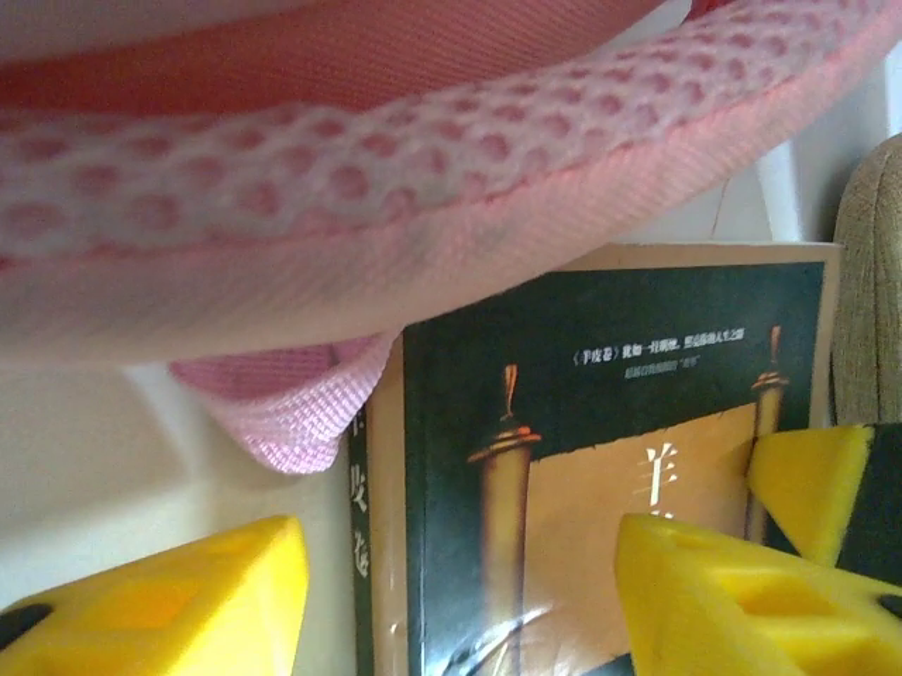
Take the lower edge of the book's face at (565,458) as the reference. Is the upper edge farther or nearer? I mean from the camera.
Nearer.
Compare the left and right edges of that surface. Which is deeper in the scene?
The right edge.
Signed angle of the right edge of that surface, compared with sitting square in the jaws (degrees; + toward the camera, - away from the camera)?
-30
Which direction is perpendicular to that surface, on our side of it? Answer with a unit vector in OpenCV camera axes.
[0.49, 0.14, -0.86]
